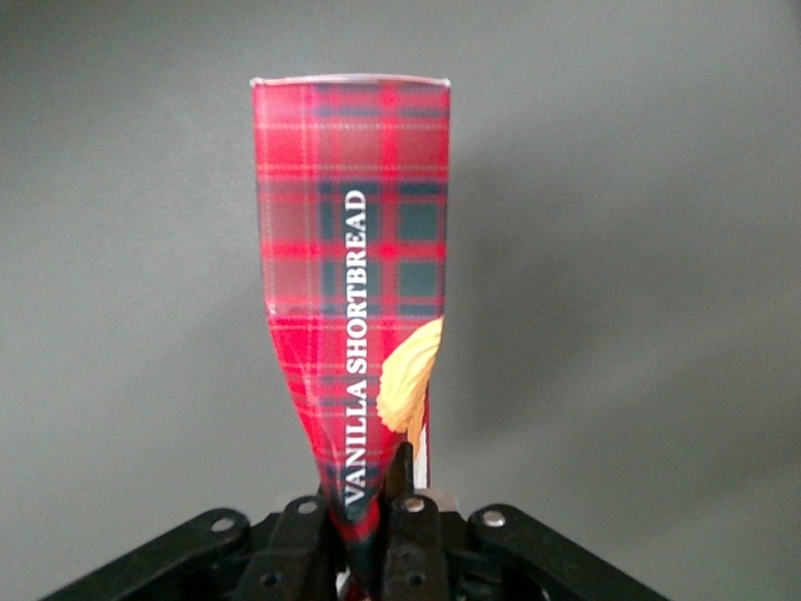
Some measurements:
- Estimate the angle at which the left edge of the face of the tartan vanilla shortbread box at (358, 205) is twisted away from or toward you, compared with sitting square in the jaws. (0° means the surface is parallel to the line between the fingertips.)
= Toward me by 1 degree
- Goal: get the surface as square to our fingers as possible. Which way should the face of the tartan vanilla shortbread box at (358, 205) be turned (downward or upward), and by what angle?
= Turn it upward by 3 degrees
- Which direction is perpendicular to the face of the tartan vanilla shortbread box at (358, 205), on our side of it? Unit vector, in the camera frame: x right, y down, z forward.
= [0.02, 0.20, -0.98]
